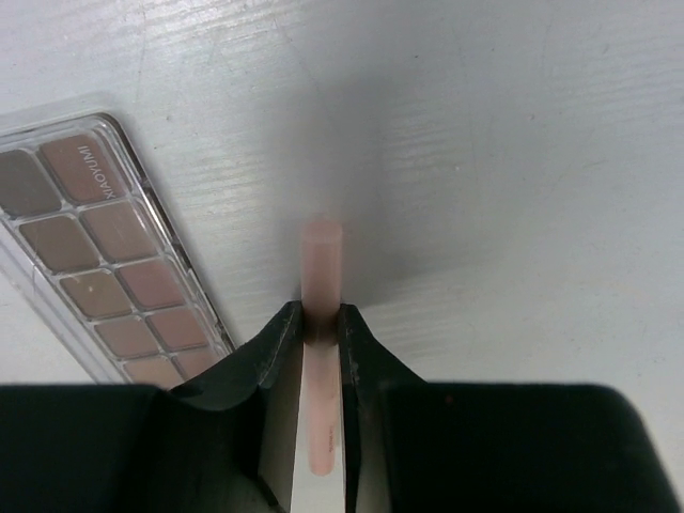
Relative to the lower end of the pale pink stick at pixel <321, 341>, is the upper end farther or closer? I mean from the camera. Closer
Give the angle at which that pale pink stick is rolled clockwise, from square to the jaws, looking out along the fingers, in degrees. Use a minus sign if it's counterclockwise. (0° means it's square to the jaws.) 1
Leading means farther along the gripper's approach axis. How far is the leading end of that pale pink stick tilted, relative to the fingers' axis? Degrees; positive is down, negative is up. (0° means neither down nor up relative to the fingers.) -70
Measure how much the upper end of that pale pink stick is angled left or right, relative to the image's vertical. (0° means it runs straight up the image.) 0°
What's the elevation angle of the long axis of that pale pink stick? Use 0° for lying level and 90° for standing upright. 5°
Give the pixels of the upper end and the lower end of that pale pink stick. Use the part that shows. <321, 220> and <322, 475>
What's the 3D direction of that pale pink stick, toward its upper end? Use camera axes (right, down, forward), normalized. (0.02, -0.87, -0.49)
